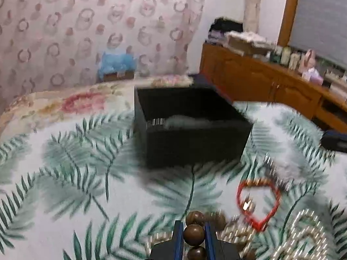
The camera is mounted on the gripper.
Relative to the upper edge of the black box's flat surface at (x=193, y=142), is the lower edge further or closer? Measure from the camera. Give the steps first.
Normal (right, down, forward): (0.25, 0.53, -0.81)
Result: further
